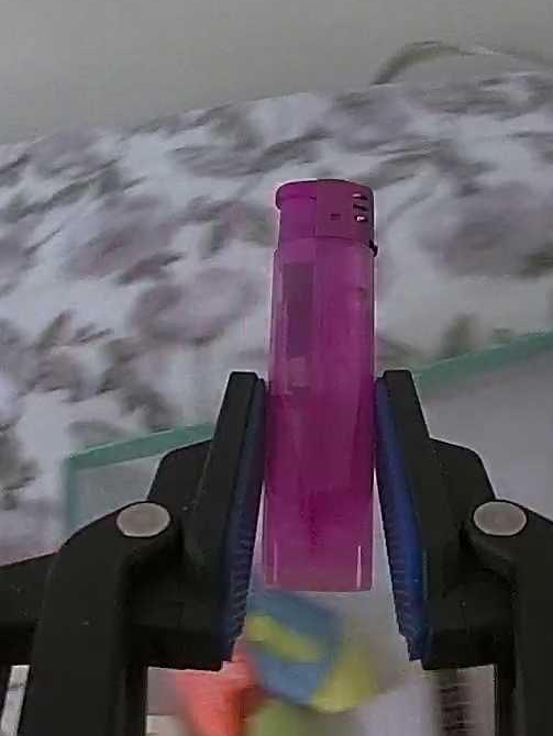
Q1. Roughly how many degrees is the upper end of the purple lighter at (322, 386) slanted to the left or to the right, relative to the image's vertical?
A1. right by 1 degree

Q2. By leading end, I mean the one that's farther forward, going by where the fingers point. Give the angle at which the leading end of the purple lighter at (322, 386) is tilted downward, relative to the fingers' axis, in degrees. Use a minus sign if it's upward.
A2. -51

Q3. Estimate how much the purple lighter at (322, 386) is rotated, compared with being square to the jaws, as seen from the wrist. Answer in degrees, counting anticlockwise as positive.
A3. -2

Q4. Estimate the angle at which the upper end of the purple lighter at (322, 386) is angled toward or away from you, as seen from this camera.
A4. away by 11 degrees

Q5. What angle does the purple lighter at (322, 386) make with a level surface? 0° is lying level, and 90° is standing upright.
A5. 16 degrees

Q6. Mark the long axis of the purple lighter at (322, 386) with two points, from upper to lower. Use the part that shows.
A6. (326, 180) and (318, 590)

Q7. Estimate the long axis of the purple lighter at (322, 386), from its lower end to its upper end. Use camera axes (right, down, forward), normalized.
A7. x=0.04, y=-0.98, z=0.20

